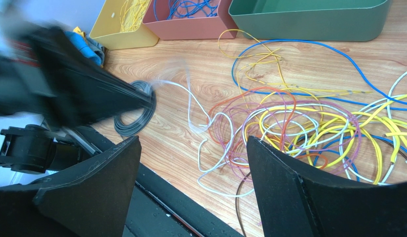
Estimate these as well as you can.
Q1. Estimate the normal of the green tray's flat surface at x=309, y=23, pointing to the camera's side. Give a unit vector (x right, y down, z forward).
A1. (-0.38, 0.92, -0.09)

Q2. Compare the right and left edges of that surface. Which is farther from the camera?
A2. Left

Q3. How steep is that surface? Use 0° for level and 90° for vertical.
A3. 88°

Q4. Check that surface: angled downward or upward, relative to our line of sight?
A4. Down

